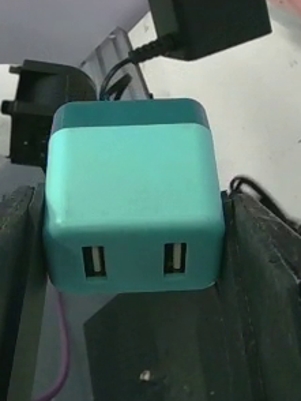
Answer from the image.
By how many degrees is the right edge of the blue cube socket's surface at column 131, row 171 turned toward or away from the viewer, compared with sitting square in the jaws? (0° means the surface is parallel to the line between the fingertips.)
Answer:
Toward the viewer by 3 degrees
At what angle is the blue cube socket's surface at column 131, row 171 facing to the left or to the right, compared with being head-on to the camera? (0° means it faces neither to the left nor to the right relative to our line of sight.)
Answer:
To the left by 5 degrees
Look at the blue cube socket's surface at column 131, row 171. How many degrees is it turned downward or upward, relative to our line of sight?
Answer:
Upward by 47 degrees
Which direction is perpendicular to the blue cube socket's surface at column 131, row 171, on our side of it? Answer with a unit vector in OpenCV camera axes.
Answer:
x=-0.03, y=-0.70, z=-0.71
